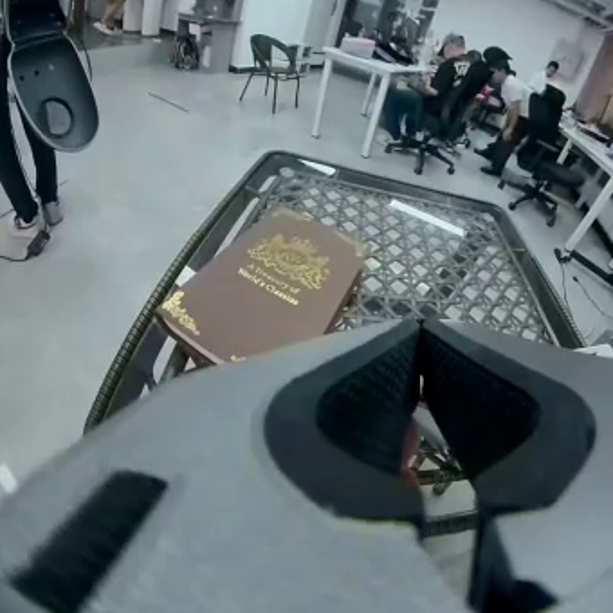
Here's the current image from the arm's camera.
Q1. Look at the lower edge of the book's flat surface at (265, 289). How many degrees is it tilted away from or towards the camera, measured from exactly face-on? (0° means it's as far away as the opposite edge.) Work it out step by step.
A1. Normal (right, down, forward): (0.06, -0.54, -0.84)
Result: Towards the camera by 36 degrees.

